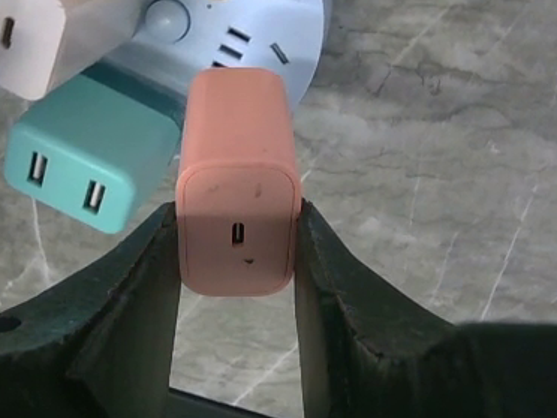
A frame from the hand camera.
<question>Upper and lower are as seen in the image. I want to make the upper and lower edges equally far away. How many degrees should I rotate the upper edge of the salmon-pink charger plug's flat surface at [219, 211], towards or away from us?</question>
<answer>turn it 40 degrees away from us</answer>
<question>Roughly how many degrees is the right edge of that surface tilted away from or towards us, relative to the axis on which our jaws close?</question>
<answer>3 degrees away</answer>
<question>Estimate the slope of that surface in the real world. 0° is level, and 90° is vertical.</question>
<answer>14 degrees</answer>
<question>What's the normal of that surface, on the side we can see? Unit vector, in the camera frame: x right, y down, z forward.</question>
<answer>[0.07, 0.63, -0.77]</answer>
